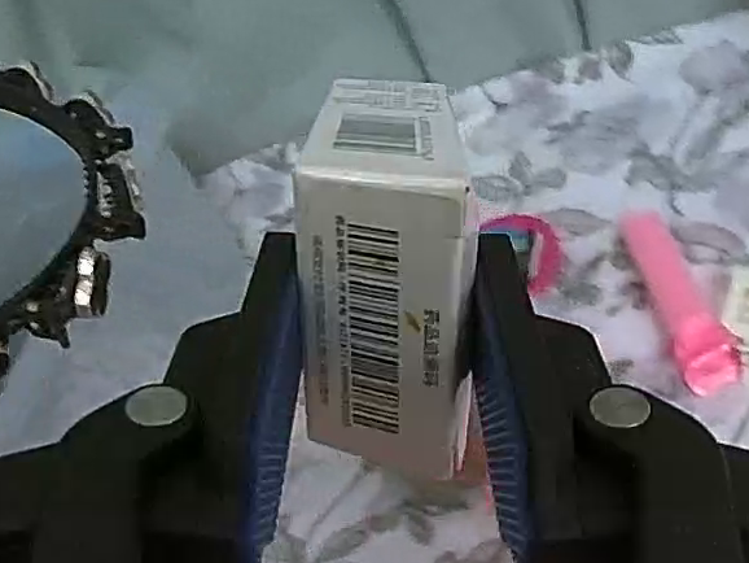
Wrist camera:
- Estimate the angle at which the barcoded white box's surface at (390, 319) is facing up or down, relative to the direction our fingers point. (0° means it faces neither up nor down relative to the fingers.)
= down by 2 degrees
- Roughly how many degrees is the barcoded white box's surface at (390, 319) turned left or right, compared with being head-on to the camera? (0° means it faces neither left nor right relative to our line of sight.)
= left by 18 degrees
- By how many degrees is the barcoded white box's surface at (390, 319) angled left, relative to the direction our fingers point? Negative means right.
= 16
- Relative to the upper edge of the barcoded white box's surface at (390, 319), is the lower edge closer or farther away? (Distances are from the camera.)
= farther away
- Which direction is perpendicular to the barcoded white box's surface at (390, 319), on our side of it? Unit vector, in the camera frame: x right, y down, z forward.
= x=-0.28, y=0.54, z=-0.80
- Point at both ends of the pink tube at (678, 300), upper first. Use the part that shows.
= (632, 209) and (722, 392)
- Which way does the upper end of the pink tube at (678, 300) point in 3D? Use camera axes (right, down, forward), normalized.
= x=-0.07, y=-0.69, z=0.72
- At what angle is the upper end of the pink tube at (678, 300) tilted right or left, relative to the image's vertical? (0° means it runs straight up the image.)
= left by 26 degrees
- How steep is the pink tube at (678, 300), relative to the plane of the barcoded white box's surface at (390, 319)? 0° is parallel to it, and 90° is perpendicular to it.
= 68 degrees
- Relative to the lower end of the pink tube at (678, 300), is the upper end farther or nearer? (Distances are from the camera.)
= farther
